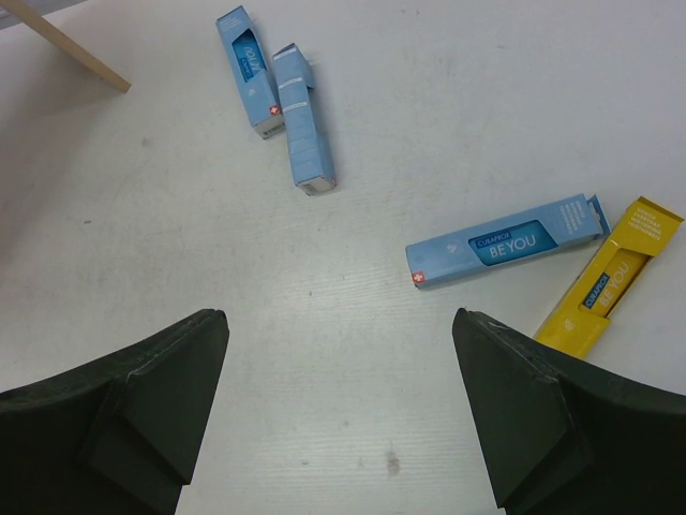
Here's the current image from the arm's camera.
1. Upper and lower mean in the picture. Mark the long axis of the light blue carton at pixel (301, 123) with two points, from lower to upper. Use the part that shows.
(316, 193) and (285, 45)
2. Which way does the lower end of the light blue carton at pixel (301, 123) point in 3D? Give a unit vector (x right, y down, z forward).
(0.21, 0.95, -0.23)
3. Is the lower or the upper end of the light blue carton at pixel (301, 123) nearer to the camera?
The lower end.
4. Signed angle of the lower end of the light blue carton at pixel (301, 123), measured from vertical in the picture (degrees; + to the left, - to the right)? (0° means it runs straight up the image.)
-12
